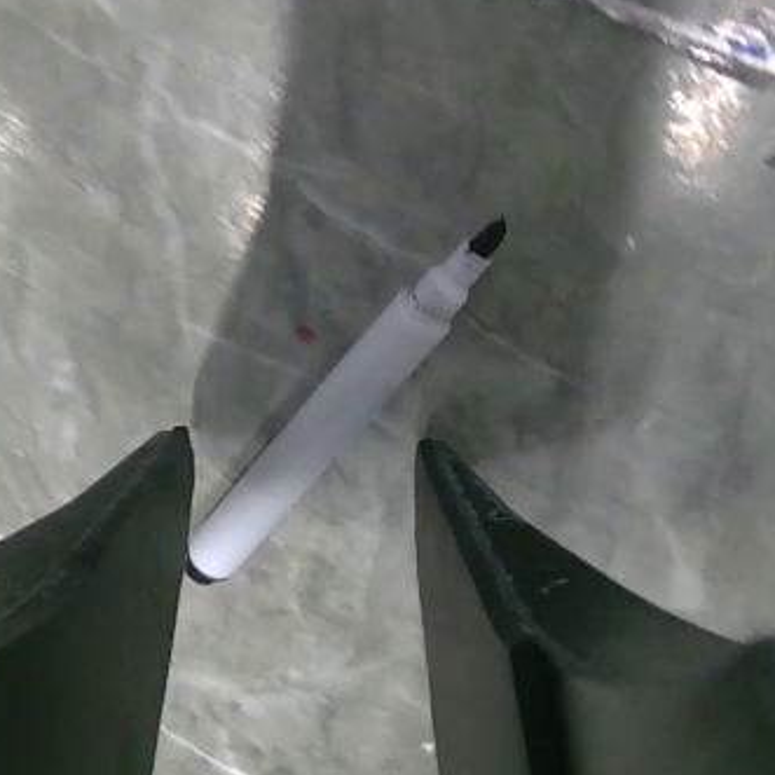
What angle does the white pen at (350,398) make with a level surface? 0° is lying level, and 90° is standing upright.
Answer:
2 deg
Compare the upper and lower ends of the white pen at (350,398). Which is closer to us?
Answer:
the upper end
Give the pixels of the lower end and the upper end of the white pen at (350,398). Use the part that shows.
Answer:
(196,580) and (501,218)
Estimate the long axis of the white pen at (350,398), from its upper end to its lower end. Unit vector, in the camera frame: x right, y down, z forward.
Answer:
[-0.56, 0.65, 0.52]
